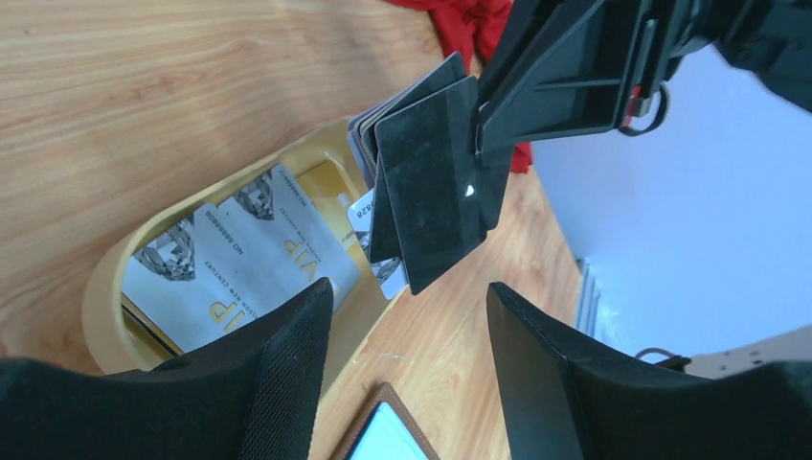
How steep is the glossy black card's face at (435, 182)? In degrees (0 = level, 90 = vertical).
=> 36°.
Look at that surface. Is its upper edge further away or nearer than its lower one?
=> Nearer.
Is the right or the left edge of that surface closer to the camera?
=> The left edge.
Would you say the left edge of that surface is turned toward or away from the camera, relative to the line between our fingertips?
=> Toward the camera.
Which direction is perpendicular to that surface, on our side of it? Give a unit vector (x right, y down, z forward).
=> [0.66, 0.34, -0.68]
